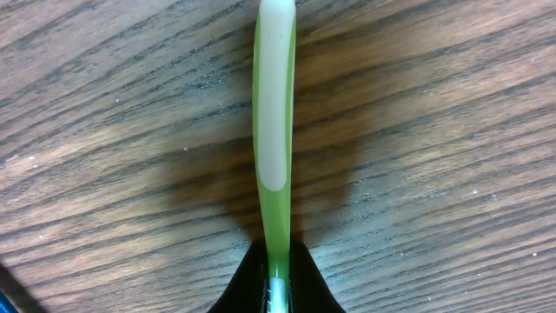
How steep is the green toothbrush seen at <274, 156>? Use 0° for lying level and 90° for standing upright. 4°.
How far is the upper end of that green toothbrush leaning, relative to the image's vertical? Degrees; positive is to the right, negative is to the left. -2
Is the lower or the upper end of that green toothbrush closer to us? Upper.
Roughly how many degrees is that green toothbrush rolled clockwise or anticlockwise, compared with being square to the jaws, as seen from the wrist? Anticlockwise by 2°.
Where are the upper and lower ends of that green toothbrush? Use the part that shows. <269, 0> and <279, 312>
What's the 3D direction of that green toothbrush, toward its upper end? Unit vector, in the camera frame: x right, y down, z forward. [-0.03, -0.95, -0.32]
